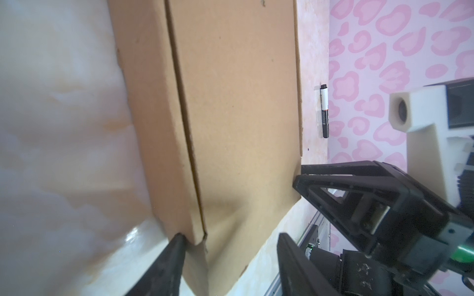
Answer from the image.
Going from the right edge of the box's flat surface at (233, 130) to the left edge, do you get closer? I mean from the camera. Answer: yep
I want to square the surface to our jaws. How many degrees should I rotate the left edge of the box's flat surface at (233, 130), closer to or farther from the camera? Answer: turn it 48 degrees farther from the camera
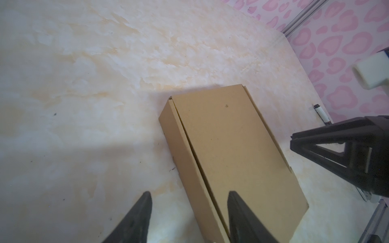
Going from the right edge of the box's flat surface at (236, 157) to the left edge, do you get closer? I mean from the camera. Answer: yep
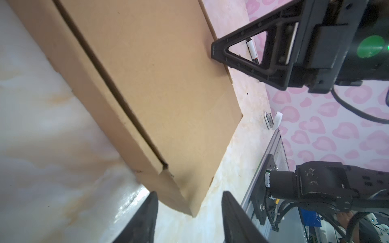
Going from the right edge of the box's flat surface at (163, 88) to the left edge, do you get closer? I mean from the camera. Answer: yep
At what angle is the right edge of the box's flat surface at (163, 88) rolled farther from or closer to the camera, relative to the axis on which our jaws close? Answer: 45 degrees farther
